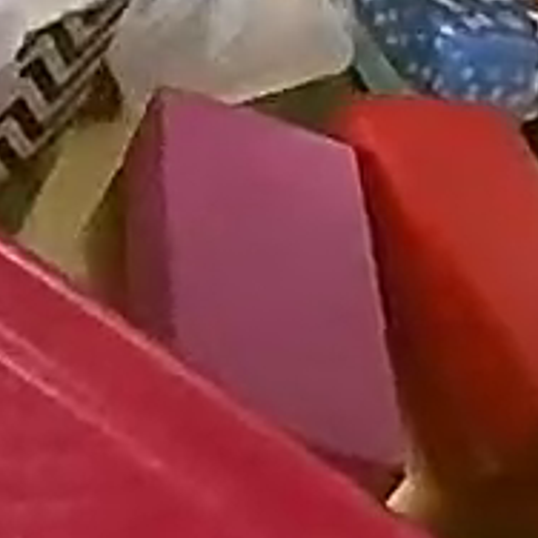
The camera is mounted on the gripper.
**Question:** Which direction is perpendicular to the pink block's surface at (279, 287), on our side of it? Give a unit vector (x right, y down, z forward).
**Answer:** (0.39, -0.67, -0.63)

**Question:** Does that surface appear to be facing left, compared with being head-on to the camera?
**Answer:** No.

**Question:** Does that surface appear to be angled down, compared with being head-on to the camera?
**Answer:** No.

